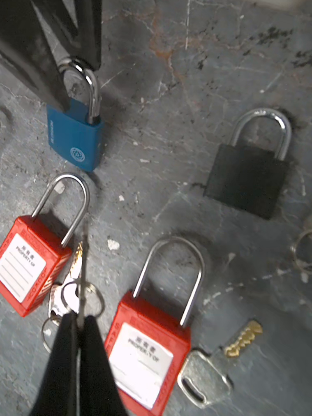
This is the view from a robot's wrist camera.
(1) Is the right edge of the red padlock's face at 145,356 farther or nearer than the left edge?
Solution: nearer
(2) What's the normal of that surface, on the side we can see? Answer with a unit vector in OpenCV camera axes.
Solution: x=-0.11, y=0.04, z=-0.99
